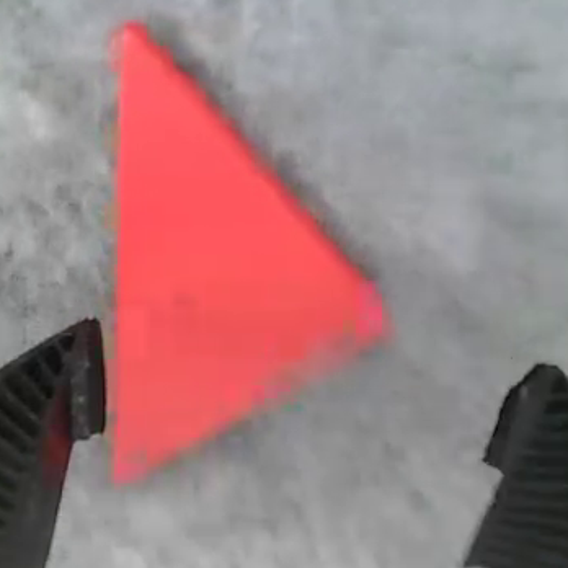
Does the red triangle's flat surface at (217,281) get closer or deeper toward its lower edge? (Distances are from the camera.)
Deeper
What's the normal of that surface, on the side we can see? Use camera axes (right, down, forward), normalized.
x=0.01, y=0.50, z=-0.86
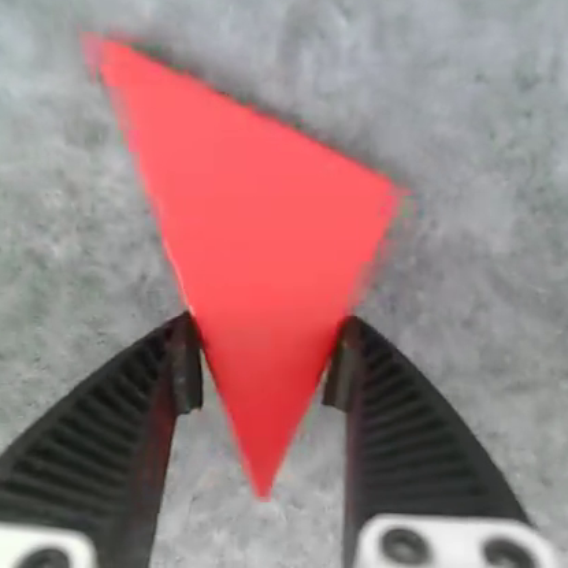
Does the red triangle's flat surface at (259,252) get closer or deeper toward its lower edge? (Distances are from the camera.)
Deeper
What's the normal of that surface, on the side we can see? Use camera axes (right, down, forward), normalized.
x=0.03, y=0.30, z=-0.95
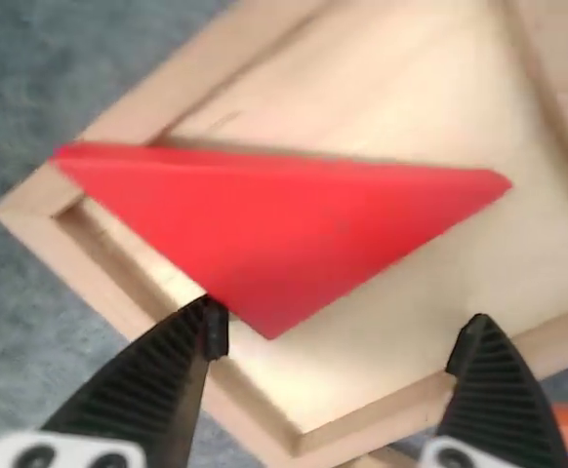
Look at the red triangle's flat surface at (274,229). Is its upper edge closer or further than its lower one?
Closer
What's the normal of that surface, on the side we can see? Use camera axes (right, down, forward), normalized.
x=0.03, y=0.50, z=-0.87
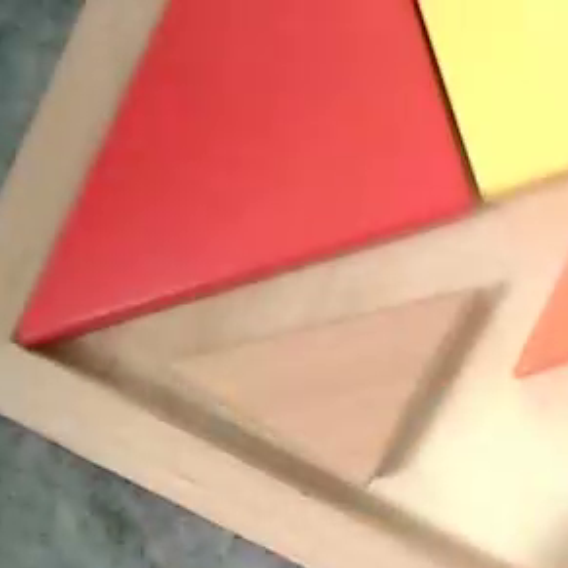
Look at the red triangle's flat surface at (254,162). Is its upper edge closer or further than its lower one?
Further
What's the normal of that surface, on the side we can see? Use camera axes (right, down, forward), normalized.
x=-0.30, y=-0.07, z=-0.95
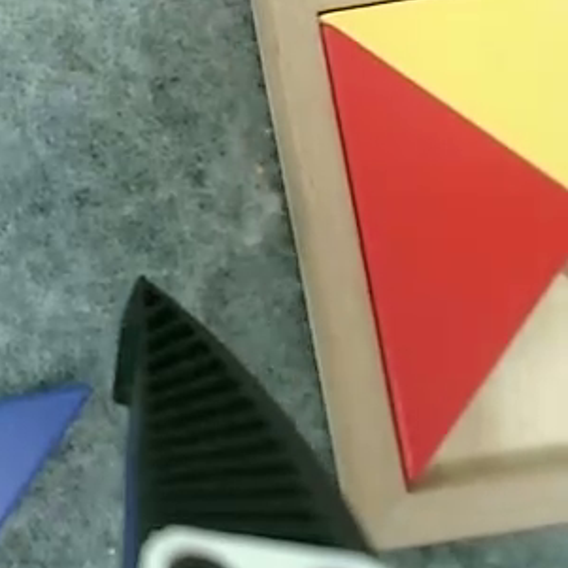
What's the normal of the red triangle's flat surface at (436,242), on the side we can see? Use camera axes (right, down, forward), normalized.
x=0.31, y=0.03, z=-0.95
